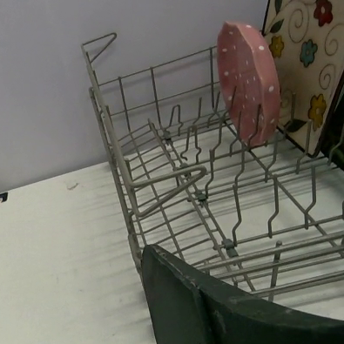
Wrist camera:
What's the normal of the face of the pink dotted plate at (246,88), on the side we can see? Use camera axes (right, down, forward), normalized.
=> [-0.95, 0.29, -0.11]
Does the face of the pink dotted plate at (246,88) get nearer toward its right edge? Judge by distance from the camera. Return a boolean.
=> True
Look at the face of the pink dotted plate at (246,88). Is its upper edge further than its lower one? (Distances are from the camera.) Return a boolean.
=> False
